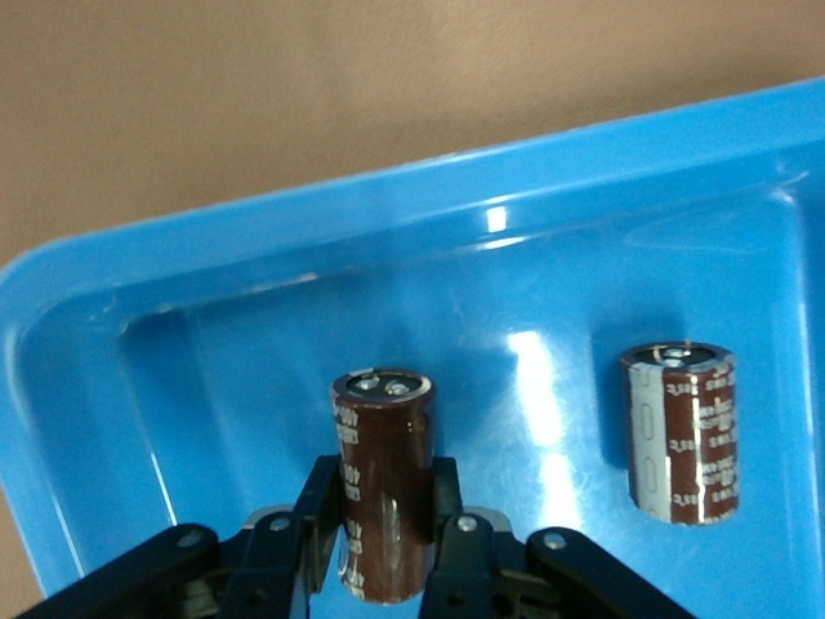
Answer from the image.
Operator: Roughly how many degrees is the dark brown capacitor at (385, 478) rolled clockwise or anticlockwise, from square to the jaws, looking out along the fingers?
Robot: 0°
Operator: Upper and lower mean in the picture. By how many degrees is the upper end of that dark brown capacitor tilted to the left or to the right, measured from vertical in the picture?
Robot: 2° left
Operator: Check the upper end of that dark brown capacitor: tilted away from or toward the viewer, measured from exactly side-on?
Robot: Toward
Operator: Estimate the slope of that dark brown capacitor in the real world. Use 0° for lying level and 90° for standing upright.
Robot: 1°
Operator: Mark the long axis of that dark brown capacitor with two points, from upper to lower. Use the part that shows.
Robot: (382, 368) and (389, 603)
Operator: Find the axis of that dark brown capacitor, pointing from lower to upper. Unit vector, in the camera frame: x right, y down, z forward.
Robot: [-0.02, -0.99, -0.16]
